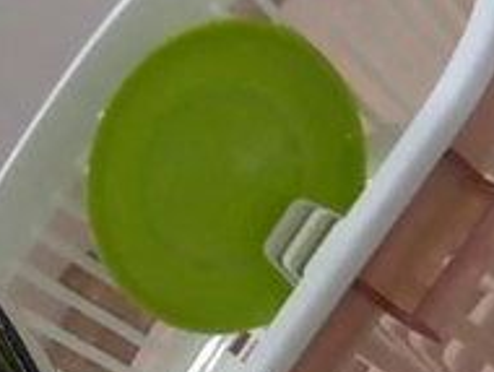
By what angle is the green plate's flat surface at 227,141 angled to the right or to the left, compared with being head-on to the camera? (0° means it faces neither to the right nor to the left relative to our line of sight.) 20 degrees to the right
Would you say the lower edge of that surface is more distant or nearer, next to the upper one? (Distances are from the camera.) more distant
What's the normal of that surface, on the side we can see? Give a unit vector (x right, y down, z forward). [0.34, 0.25, -0.91]
